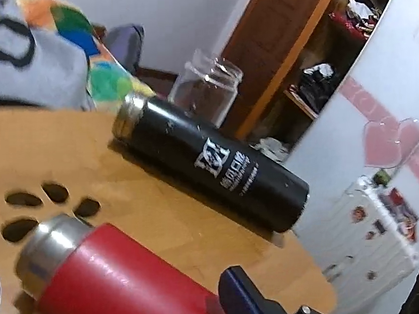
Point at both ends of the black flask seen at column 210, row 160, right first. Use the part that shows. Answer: column 299, row 217 and column 118, row 109
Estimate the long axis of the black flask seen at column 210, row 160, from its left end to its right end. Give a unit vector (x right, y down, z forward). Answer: [0.86, 0.49, 0.14]
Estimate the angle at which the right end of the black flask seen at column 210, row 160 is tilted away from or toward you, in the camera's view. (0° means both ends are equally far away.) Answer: Away from me by 10°
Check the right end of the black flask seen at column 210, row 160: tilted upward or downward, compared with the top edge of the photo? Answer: Downward
